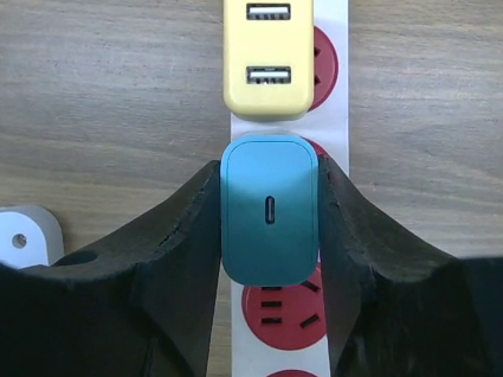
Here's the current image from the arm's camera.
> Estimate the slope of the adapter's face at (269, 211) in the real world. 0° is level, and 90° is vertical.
2 degrees
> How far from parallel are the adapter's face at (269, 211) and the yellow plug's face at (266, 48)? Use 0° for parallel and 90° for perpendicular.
2 degrees
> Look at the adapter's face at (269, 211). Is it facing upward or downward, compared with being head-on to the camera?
down
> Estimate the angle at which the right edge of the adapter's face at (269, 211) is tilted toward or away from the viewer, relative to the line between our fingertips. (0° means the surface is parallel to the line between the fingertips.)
1 degree away
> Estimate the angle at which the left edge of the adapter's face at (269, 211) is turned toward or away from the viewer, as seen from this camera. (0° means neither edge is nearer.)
1 degree away
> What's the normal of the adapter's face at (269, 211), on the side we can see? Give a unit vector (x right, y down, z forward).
(-0.06, 0.16, -0.99)
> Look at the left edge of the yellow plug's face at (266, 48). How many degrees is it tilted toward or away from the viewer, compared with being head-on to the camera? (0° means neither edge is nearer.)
0 degrees
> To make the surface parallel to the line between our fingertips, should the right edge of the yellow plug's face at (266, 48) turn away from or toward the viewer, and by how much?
turn it 3 degrees toward the viewer
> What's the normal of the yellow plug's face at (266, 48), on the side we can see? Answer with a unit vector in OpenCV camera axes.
(-0.03, 0.14, -0.99)
